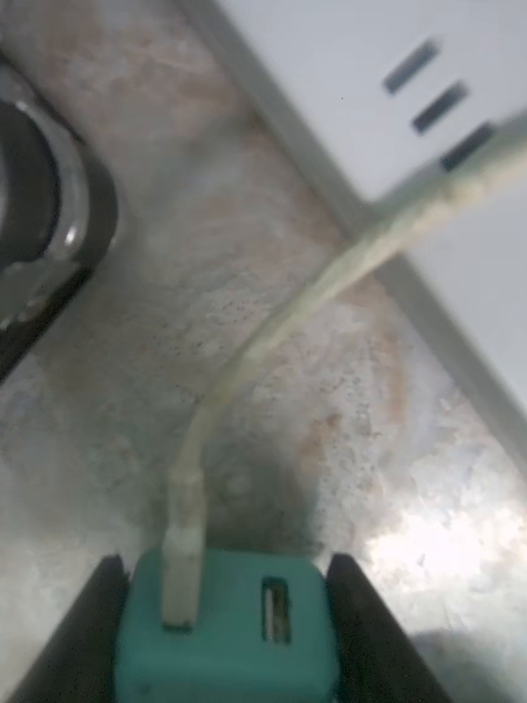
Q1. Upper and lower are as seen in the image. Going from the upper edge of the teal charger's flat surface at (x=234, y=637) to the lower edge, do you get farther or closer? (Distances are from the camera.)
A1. Closer

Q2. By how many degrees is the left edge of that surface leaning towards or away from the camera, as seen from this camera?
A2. Towards by 6°

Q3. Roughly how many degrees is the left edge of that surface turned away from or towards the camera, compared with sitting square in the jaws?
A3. Towards by 5°

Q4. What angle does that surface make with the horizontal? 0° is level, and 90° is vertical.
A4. 74°

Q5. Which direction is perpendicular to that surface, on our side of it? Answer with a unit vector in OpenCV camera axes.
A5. x=0.12, y=-0.86, z=-0.50

